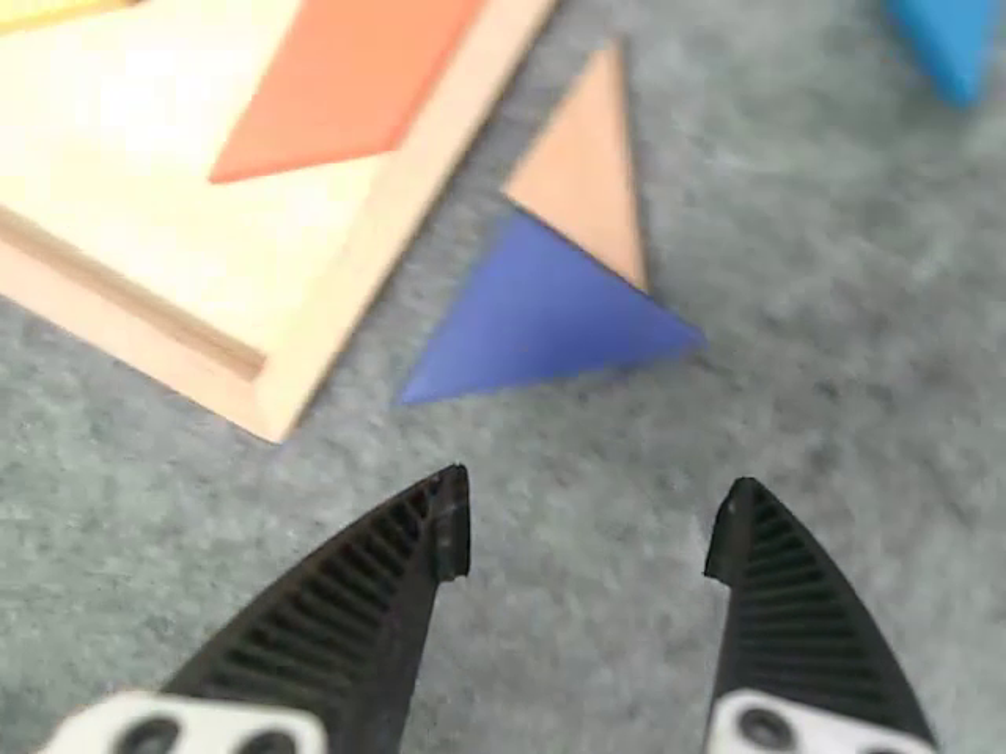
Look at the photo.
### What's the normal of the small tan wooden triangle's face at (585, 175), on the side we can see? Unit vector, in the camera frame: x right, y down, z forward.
[0.04, 0.28, -0.96]

